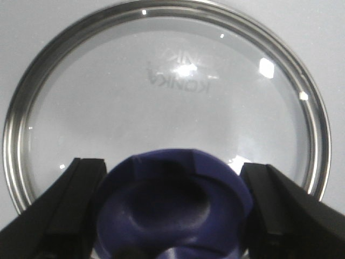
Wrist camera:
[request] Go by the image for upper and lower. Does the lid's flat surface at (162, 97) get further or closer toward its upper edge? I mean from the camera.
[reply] closer
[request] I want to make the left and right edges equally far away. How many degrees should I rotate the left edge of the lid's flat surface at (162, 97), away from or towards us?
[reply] turn it 2 deg towards us
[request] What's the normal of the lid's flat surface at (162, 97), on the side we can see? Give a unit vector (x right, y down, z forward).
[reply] [0.01, 0.26, -0.96]
